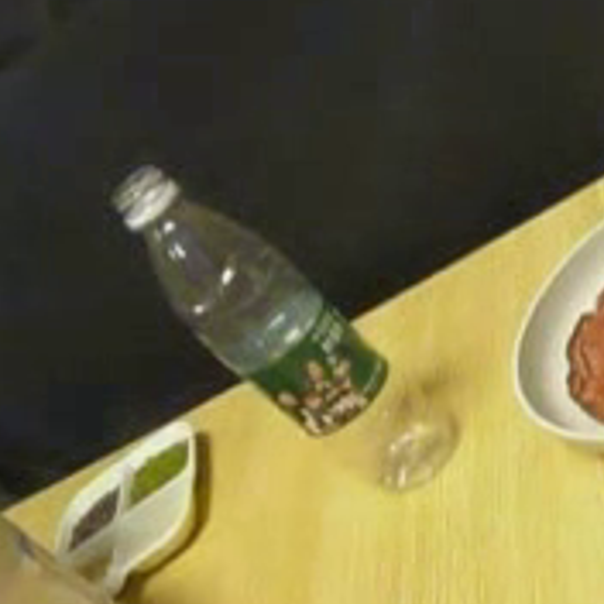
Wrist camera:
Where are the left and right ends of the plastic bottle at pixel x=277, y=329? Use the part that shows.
x=127, y=178 and x=437, y=471
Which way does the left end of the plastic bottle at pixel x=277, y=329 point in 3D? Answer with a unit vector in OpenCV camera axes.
x=-0.66, y=-0.71, z=-0.26
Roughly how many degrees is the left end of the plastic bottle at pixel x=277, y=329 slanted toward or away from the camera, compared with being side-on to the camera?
16° toward
